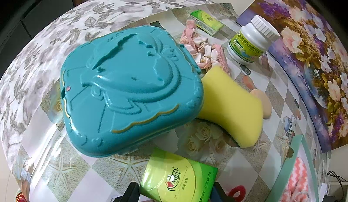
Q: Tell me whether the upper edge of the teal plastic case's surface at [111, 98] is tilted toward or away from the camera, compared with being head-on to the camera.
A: away
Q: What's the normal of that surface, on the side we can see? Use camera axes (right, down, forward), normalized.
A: [0.21, -0.35, -0.91]
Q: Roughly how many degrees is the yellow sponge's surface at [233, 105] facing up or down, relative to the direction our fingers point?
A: up by 18 deg
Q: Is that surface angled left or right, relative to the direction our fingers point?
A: right
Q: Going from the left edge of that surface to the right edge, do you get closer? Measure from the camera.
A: no
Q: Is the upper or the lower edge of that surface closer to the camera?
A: lower
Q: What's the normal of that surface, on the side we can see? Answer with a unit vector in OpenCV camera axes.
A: [0.22, -0.39, -0.89]
